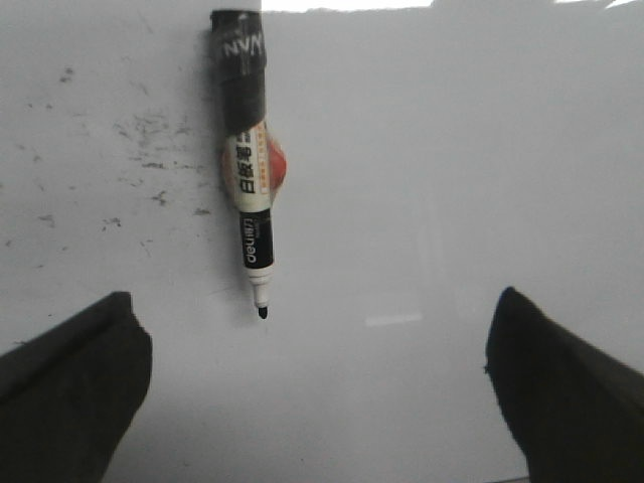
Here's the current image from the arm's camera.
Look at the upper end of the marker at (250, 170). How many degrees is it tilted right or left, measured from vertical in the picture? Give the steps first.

Ends: upper (234, 10); lower (264, 318)
Result: 5 degrees left

